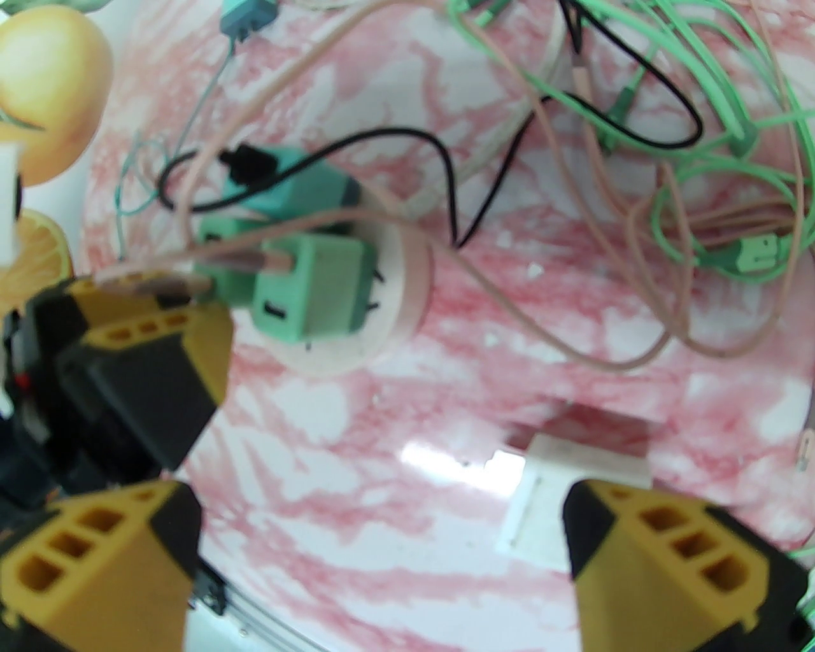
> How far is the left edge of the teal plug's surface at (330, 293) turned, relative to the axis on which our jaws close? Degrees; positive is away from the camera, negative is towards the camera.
-54
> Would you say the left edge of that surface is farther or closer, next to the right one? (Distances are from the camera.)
closer
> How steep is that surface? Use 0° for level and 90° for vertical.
87 degrees
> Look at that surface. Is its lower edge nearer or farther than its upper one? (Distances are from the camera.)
farther
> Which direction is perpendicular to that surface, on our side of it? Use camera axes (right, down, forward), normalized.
x=0.84, y=0.29, z=-0.46
